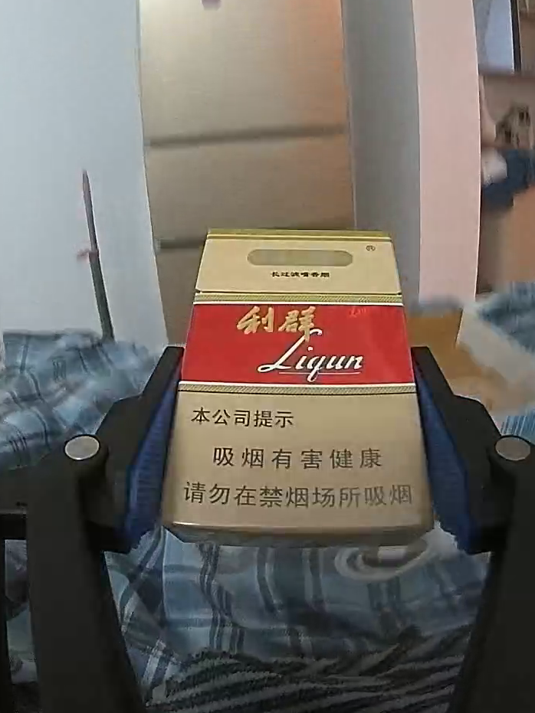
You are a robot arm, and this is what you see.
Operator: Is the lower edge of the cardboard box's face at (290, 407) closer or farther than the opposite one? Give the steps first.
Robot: Normal (right, down, forward): [-0.06, -0.50, -0.86]
Result: Closer.
